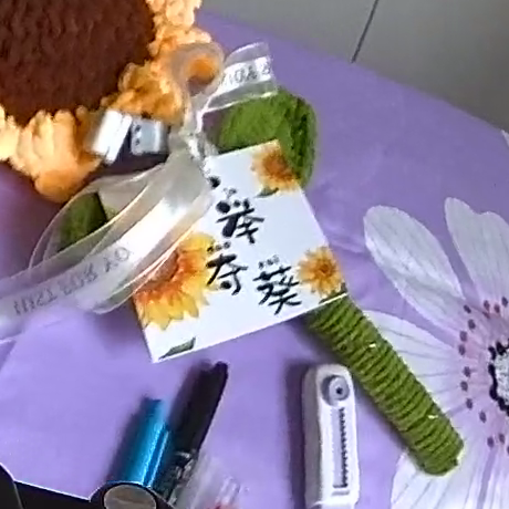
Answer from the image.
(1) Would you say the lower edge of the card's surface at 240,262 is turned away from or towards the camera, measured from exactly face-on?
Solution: towards the camera
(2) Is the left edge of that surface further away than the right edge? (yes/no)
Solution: no
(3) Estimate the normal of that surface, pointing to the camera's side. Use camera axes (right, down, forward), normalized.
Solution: x=0.37, y=-0.45, z=-0.81
